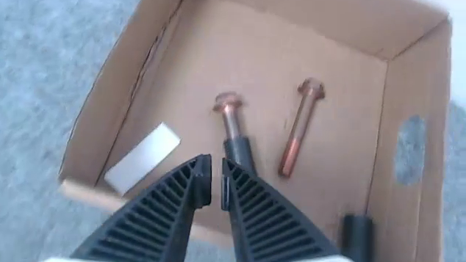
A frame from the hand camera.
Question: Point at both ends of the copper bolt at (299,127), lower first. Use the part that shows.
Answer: (282,176) and (316,79)

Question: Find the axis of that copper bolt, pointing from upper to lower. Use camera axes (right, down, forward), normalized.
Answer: x=-0.36, y=0.92, z=-0.14

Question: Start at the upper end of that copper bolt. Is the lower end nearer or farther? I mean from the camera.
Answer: nearer

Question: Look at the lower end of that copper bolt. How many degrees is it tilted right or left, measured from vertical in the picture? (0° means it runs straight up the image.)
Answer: left by 19°

